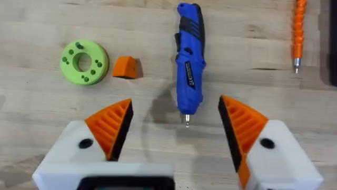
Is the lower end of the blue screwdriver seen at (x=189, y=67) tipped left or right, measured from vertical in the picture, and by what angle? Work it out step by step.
Ends: lower (x=187, y=126); upper (x=192, y=2)
Result: Left by 2 deg

